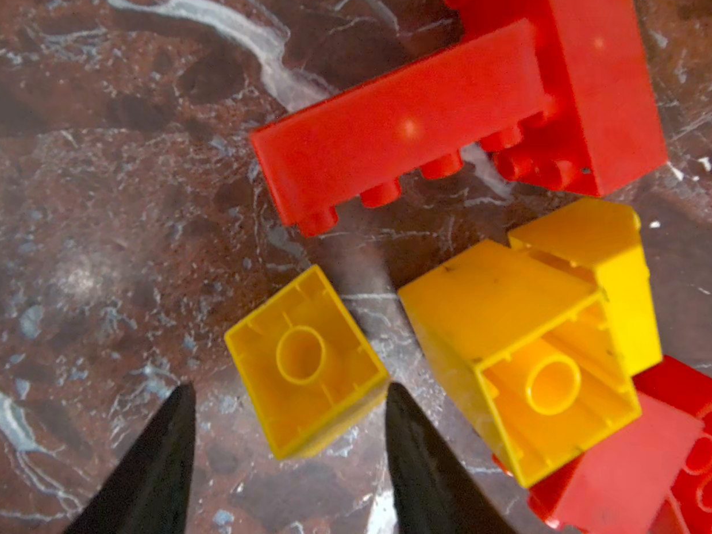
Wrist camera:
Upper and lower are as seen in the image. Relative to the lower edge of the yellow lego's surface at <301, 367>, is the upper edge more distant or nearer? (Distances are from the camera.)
more distant

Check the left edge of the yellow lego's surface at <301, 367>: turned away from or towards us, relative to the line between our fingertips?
away

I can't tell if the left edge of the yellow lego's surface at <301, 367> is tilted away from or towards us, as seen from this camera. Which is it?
away

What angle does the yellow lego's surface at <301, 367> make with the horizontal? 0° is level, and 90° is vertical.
48°

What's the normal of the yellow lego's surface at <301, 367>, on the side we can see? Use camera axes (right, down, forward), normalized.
x=-0.15, y=-0.34, z=-0.93

